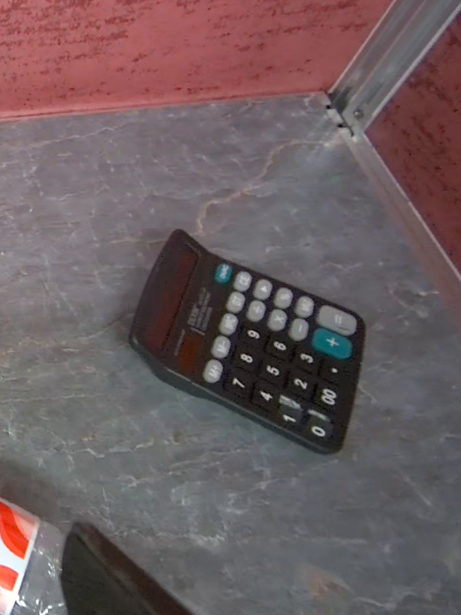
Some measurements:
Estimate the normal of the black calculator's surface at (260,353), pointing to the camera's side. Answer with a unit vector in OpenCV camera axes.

[0.48, -0.47, -0.74]

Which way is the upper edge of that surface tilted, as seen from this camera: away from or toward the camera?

away

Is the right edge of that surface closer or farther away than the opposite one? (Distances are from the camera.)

farther away

